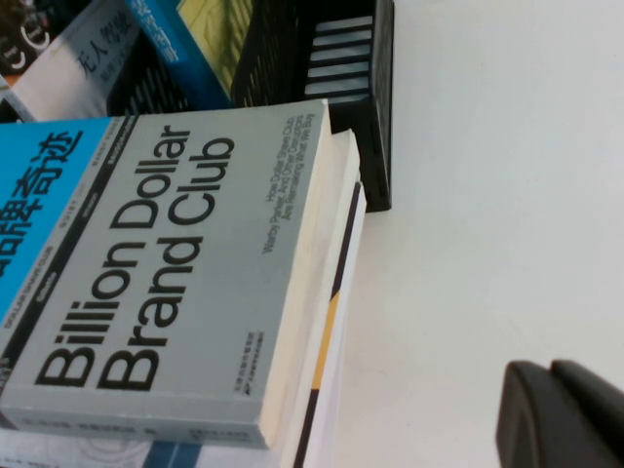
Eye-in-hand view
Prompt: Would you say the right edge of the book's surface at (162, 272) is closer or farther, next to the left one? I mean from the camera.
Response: closer

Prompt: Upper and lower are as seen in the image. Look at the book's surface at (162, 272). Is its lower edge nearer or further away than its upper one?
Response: nearer

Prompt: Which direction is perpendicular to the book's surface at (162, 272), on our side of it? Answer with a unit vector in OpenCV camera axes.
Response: x=-0.20, y=-0.63, z=-0.75

